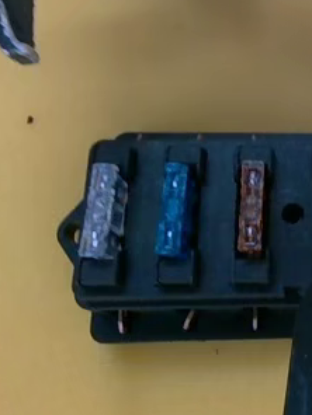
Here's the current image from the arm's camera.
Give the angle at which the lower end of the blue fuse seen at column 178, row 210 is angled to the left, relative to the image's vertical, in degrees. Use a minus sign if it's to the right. 6
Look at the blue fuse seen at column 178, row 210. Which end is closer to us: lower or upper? lower
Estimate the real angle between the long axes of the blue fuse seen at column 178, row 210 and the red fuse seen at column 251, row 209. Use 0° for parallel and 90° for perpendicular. 0°
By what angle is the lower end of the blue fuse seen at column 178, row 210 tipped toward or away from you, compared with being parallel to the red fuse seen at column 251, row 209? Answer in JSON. {"direction": "none", "degrees": 0}
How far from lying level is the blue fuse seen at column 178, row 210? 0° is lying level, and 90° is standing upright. 5°
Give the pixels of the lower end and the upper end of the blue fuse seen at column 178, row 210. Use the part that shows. column 173, row 258 and column 182, row 163
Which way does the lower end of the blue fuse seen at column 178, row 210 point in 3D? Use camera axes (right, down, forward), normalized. (-0.09, 0.96, -0.28)
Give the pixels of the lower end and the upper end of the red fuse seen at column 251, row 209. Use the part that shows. column 249, row 258 and column 253, row 161
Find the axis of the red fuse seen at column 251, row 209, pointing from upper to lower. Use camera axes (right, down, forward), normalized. (-0.08, 0.96, -0.27)
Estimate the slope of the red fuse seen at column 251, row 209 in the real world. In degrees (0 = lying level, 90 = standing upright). 5°
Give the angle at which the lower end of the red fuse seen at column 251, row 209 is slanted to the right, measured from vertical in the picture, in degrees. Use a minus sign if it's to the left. -2
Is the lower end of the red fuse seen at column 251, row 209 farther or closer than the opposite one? closer
